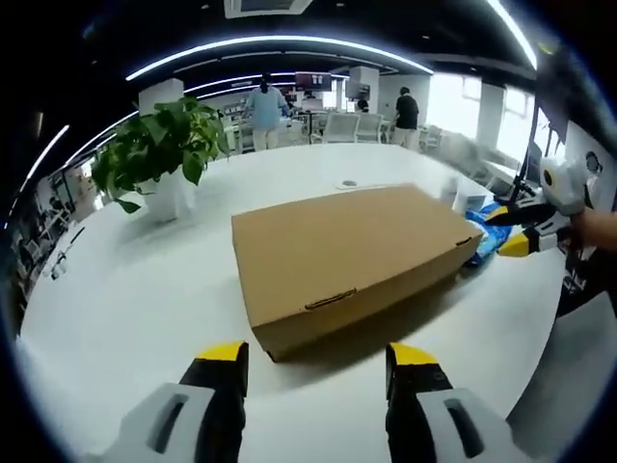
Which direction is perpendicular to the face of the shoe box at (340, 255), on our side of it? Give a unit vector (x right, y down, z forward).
[-0.03, -0.81, -0.58]
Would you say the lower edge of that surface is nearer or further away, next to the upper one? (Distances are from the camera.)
nearer
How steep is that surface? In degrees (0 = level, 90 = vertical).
0 degrees
